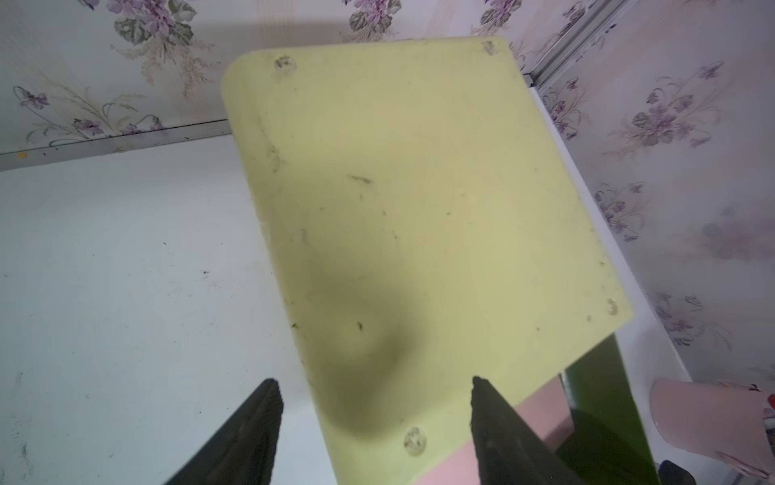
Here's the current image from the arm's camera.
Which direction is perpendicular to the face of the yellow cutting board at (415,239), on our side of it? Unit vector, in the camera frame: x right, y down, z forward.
x=0.29, y=-0.26, z=-0.92
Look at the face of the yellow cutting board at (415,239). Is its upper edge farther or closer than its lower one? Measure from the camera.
farther
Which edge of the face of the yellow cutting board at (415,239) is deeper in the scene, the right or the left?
the right edge
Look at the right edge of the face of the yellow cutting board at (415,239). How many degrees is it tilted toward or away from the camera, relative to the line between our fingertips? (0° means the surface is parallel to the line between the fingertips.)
away from the camera by 16°
